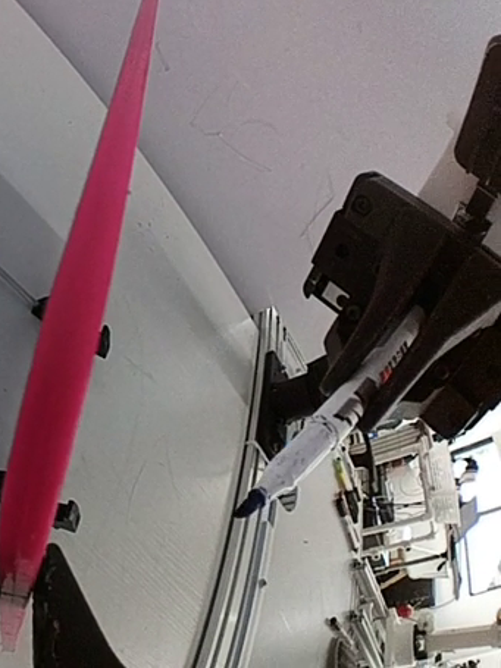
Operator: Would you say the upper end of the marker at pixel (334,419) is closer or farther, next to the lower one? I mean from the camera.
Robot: Farther.
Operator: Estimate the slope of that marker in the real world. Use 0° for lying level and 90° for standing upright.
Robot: 24 deg.
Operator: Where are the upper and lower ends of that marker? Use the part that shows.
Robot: (421,309) and (236,518)
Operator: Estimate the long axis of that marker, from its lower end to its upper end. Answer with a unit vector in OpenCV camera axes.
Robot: x=0.57, y=-0.39, z=0.72
